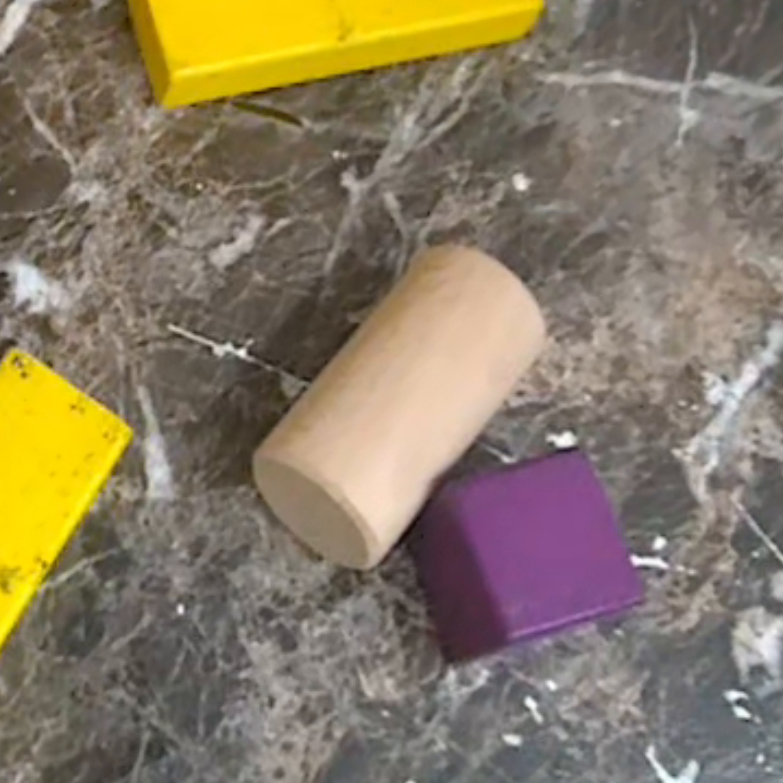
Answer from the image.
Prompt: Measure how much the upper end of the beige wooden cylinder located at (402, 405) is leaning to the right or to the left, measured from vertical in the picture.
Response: 38 deg to the right

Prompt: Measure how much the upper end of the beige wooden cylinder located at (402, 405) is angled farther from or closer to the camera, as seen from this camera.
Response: 25 deg farther from the camera

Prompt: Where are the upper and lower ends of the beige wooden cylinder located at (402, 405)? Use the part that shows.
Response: (508, 271) and (298, 537)

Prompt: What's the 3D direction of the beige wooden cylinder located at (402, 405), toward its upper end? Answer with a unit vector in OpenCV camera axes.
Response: [0.58, -0.70, 0.42]

